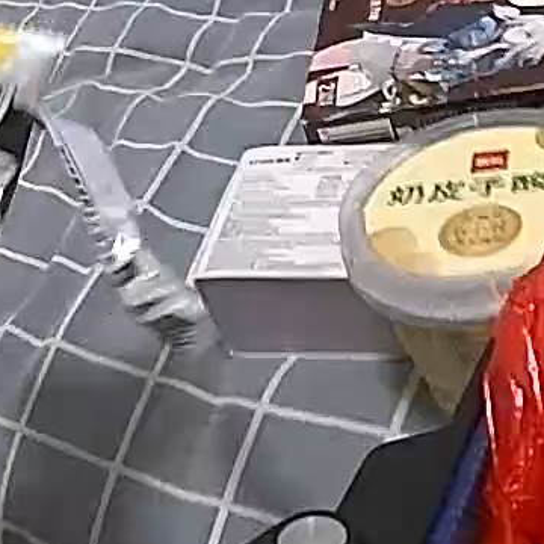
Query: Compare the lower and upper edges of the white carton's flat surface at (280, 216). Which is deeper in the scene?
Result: The upper edge.
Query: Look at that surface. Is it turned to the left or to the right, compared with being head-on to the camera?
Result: To the left.
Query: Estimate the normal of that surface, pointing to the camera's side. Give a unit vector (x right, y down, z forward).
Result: x=-0.28, y=-0.70, z=-0.66
